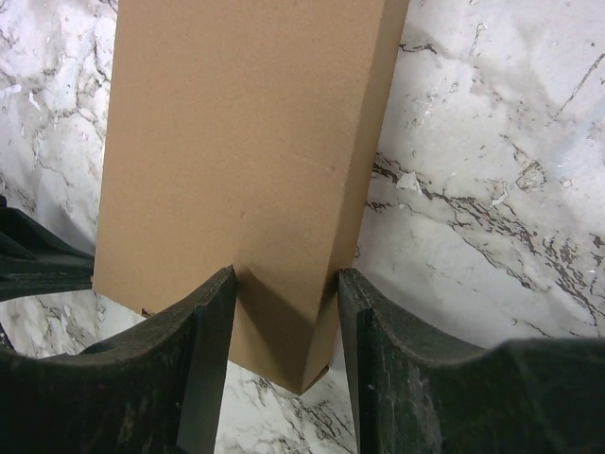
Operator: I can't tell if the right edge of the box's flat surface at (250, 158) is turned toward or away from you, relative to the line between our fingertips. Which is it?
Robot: Toward me
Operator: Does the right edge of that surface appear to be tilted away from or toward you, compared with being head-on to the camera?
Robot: Toward me
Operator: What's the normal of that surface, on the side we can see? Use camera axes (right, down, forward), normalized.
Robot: [-0.45, 0.06, -0.89]
